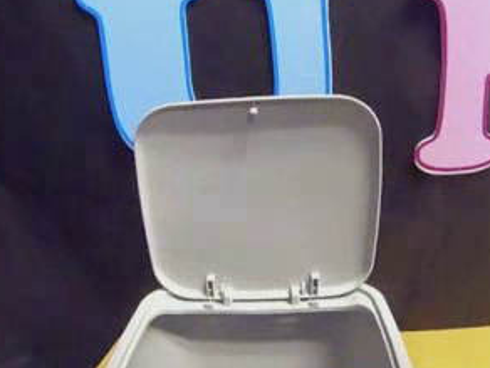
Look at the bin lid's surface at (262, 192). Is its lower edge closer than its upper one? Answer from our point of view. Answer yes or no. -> No
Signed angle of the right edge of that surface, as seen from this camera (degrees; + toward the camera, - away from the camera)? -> 5
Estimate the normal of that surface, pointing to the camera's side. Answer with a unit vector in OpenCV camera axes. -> [-0.10, 0.47, -0.88]
